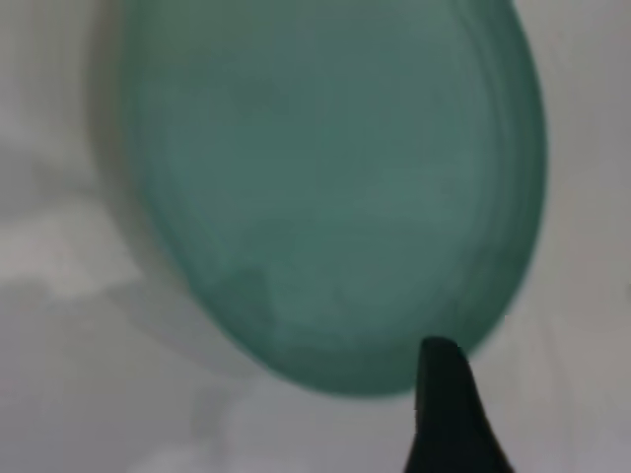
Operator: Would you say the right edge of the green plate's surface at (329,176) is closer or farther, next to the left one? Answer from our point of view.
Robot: farther
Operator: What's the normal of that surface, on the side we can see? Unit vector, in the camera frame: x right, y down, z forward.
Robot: x=0.52, y=-0.02, z=-0.85
